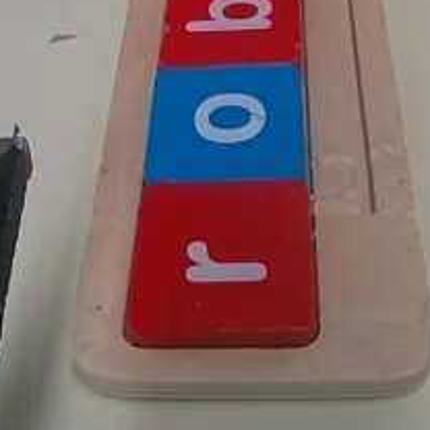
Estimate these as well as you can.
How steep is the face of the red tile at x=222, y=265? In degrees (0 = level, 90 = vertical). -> 2°
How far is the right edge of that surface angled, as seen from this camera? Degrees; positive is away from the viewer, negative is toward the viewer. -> -5
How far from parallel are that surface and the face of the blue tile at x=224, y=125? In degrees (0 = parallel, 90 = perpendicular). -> 5°
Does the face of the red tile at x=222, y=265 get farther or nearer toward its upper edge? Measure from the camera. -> farther
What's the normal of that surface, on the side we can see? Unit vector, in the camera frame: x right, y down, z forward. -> (-0.08, -0.54, -0.84)
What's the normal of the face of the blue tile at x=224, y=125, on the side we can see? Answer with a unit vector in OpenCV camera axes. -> (-0.07, -0.60, -0.79)
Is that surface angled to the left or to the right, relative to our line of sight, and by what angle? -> to the left by 5°
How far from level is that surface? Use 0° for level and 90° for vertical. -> 2°
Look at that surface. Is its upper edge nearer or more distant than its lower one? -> more distant
